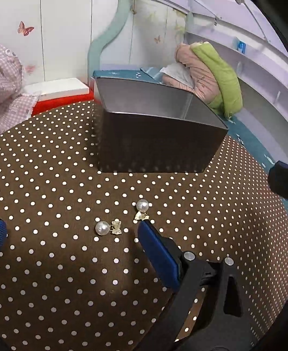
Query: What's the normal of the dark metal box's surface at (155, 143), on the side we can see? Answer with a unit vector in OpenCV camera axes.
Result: (0.24, 0.77, -0.59)
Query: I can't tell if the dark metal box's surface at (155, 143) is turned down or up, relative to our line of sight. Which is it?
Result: Down.
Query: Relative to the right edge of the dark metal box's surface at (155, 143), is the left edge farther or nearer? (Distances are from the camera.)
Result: Nearer.
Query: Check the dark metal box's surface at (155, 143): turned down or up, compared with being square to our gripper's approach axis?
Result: Down.
